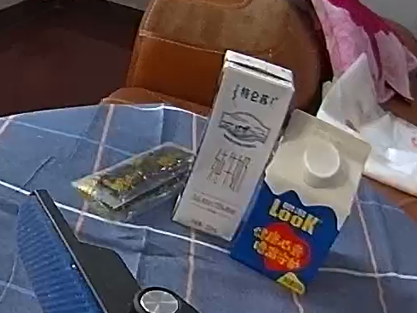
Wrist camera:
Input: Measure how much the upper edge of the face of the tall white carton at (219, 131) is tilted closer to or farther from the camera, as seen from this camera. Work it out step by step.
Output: Normal (right, down, forward): x=-0.13, y=0.43, z=-0.89
Result: 23° closer
